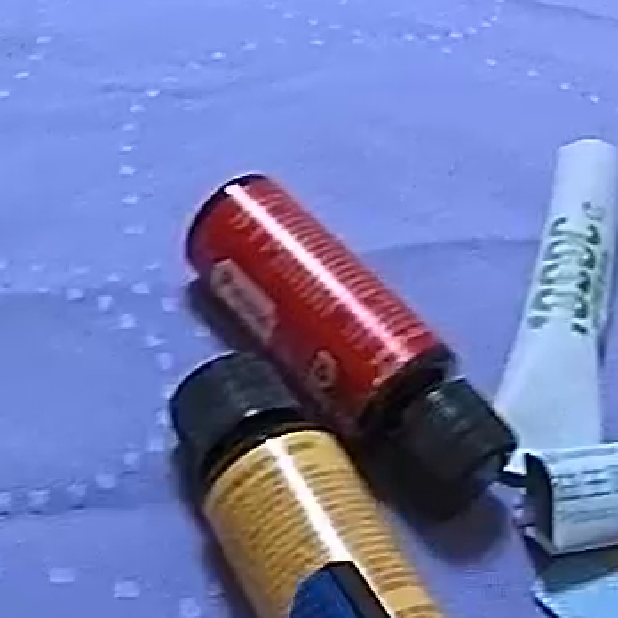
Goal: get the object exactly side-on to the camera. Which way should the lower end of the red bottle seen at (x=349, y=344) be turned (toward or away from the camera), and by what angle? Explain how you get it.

Ends: lower (x=482, y=492); upper (x=210, y=200)
Axis, upper to lower (right, down, forward): x=0.65, y=0.67, z=-0.36
Result: turn it away from the camera by 19 degrees

